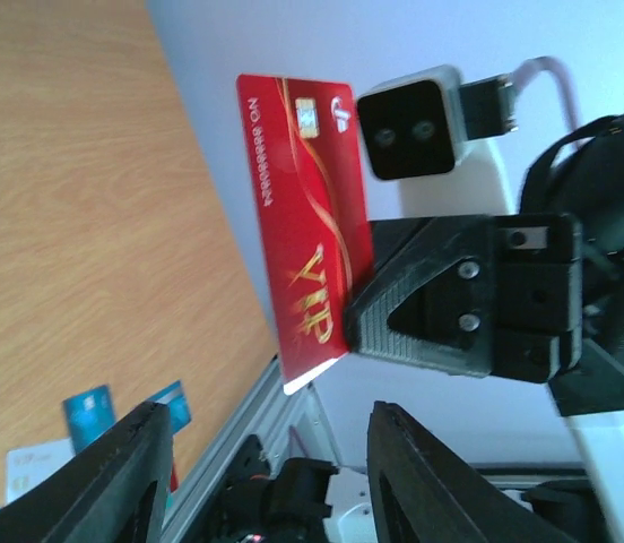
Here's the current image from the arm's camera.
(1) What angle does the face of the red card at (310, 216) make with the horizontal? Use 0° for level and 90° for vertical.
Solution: 20°
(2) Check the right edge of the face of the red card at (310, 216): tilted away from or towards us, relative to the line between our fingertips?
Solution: away
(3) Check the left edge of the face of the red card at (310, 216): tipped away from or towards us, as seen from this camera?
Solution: towards
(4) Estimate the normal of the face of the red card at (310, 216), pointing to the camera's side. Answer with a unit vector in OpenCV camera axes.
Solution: (0.78, 0.03, -0.62)
